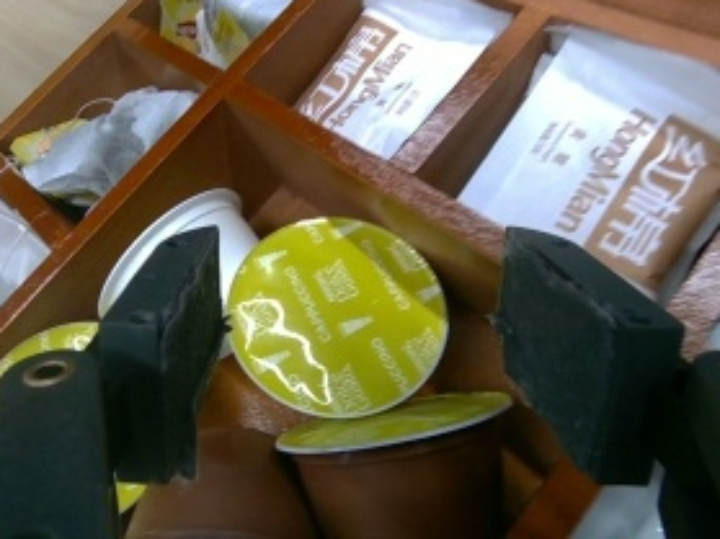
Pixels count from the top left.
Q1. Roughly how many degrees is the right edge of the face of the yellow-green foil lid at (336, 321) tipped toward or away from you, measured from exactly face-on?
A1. away by 2 degrees

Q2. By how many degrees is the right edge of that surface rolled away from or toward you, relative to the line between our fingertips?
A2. toward by 1 degree

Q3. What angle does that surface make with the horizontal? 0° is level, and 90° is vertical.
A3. 17 degrees

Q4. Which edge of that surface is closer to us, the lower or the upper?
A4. lower

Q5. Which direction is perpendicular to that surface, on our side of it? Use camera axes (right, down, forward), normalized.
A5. [0.07, -0.52, -0.85]

